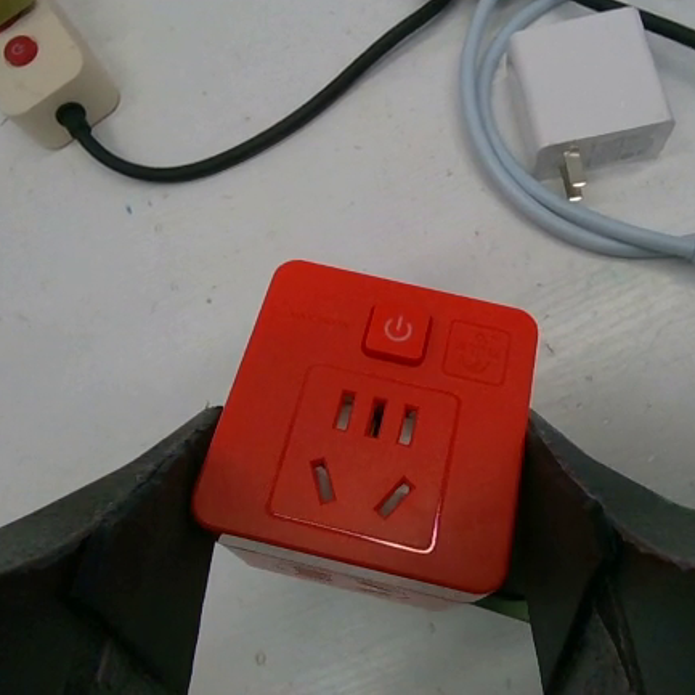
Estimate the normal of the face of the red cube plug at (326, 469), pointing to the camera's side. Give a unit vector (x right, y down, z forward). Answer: (-0.06, -0.32, -0.95)
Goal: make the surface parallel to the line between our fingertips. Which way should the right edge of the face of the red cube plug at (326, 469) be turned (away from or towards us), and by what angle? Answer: Turn it towards us by 1 deg
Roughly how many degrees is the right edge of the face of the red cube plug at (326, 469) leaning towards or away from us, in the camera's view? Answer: Towards by 5 deg
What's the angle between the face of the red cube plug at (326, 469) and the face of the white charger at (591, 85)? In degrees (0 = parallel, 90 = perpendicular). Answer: 12 deg
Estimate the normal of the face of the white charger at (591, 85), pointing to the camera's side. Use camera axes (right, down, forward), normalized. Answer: (-0.23, -0.19, -0.96)
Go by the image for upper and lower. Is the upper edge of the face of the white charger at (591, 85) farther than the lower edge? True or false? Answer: True
